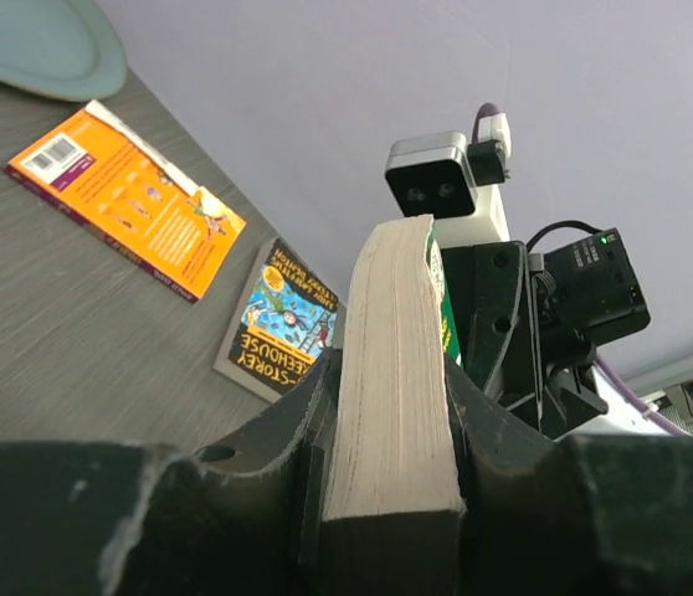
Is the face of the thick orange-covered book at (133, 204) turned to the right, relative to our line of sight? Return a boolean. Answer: true
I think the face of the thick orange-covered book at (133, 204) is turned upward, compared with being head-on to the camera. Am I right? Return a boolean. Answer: true
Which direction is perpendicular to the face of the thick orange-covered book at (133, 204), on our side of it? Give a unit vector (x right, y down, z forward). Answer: (0.70, -0.42, -0.58)
